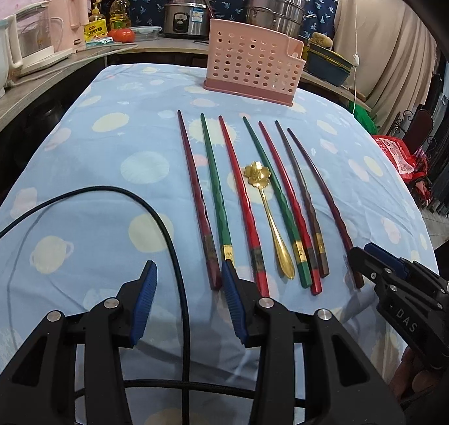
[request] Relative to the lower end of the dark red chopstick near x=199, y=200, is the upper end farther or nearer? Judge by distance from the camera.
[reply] Farther
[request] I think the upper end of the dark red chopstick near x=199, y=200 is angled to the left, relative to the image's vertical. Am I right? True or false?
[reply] True
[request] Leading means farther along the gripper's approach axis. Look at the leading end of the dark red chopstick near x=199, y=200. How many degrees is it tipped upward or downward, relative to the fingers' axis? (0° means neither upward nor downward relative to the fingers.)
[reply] 40 deg up
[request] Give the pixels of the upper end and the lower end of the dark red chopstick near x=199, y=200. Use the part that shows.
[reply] x=178, y=110 and x=217, y=290
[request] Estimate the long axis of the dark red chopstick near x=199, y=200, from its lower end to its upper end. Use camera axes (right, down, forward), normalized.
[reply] x=-0.24, y=-0.82, z=0.52
